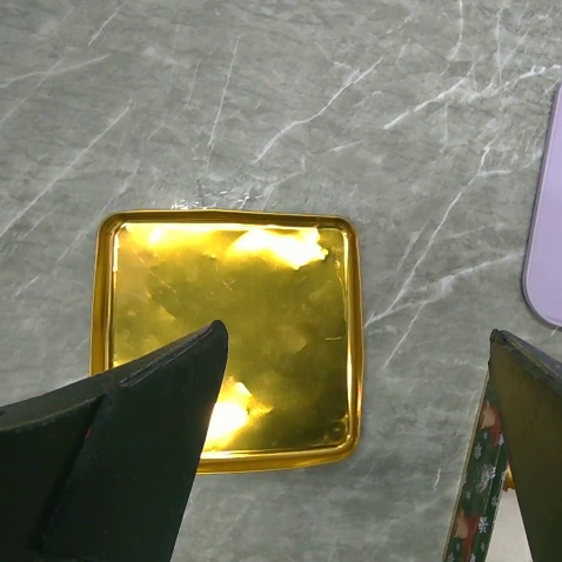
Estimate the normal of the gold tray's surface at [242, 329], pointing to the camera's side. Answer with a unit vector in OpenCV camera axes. [-0.02, -0.06, -1.00]
